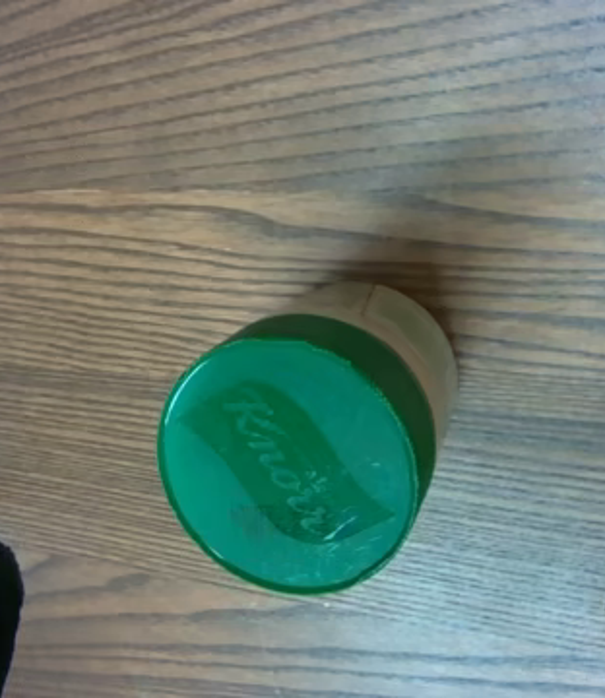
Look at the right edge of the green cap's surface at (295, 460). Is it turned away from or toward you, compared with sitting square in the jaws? toward
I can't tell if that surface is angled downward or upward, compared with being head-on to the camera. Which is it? down
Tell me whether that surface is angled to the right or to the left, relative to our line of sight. left
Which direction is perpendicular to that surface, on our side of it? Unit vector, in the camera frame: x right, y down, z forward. [-0.27, 0.23, -0.93]
